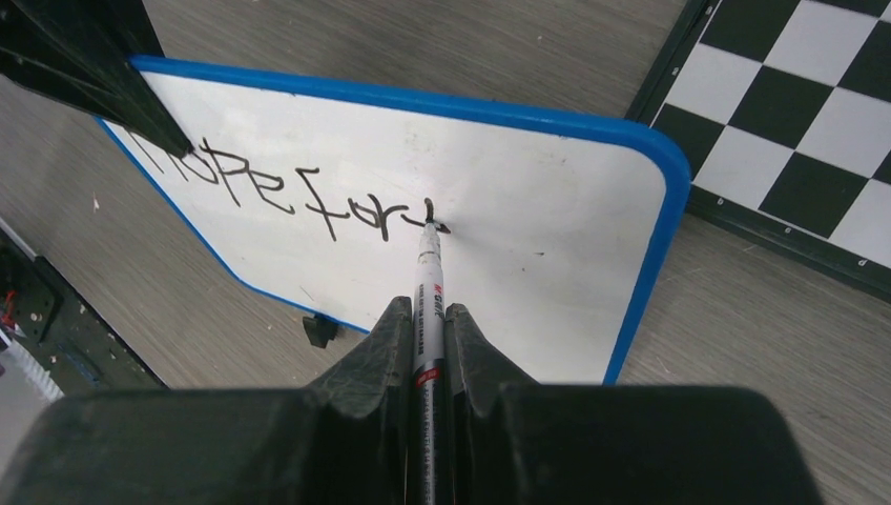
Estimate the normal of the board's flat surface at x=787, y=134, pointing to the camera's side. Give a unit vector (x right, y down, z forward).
x=-0.37, y=0.01, z=-0.93

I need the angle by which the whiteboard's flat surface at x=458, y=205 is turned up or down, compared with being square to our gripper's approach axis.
6° down.

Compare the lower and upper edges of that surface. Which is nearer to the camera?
Upper.

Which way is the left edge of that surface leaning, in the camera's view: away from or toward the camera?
Away.

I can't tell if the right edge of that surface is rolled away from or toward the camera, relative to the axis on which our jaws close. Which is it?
Toward.

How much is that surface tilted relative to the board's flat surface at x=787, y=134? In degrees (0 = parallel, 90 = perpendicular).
50°.

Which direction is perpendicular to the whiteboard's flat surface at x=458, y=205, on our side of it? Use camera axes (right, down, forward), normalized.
x=-0.39, y=0.75, z=-0.53

